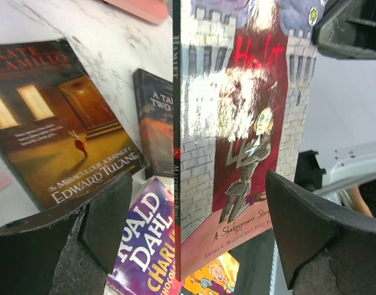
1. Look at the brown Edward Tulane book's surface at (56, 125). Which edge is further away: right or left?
The right edge
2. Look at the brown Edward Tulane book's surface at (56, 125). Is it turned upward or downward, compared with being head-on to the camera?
Upward
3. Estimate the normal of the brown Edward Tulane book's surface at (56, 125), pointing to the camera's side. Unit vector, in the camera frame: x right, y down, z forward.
x=0.62, y=-0.40, z=-0.68
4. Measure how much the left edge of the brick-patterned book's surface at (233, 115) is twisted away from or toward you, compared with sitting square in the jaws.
Toward me by 37°
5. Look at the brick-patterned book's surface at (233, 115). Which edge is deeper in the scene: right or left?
The right edge
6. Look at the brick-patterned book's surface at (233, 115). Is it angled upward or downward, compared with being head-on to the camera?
Downward
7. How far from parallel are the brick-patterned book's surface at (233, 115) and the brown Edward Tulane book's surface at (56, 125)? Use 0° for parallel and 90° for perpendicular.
41°
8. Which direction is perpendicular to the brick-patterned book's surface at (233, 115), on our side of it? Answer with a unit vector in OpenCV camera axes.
x=0.56, y=0.28, z=-0.78
